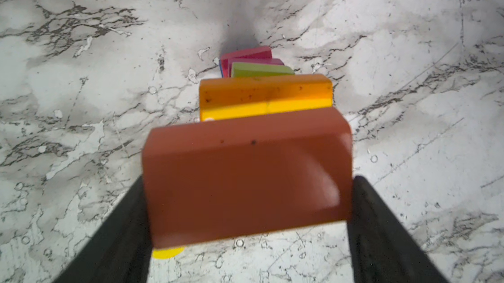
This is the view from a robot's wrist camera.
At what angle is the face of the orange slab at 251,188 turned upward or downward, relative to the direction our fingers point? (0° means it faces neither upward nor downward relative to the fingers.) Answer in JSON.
{"direction": "up", "degrees": 18}
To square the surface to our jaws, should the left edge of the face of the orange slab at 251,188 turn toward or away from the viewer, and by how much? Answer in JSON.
{"turn": "away", "degrees": 4}
